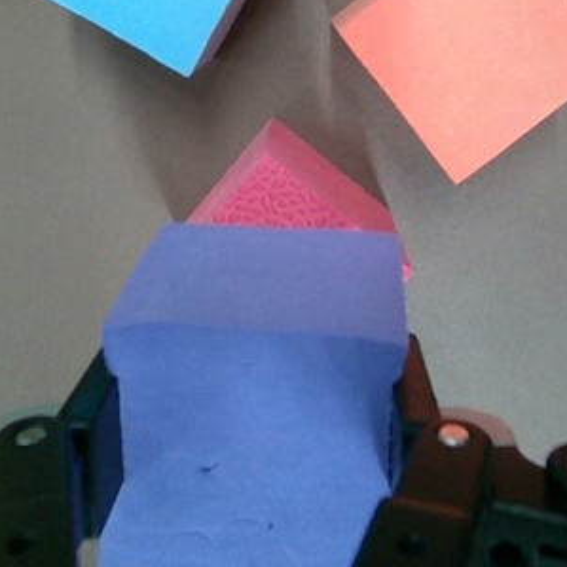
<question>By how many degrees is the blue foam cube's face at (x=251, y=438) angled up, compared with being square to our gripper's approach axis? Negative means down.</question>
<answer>-4</answer>
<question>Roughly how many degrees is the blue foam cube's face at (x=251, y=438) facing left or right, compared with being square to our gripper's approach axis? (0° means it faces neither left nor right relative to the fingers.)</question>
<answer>left by 2 degrees</answer>
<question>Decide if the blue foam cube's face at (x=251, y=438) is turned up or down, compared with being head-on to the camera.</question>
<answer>down</answer>
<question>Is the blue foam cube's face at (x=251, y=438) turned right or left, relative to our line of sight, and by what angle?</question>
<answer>left by 7 degrees</answer>
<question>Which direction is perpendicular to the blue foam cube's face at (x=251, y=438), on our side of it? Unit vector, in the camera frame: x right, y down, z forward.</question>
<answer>x=-0.06, y=0.37, z=-0.93</answer>
